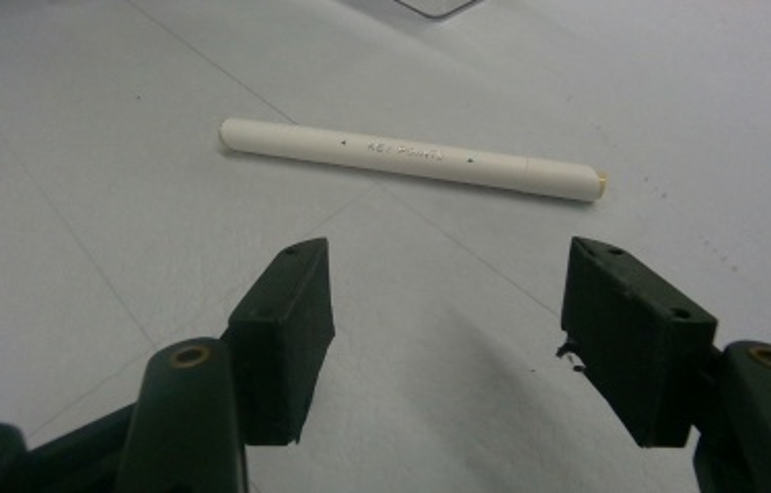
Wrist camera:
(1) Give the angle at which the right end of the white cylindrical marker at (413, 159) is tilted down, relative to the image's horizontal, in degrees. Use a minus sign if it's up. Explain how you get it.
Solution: Ends: right (605, 186); left (218, 132)
Result: 8
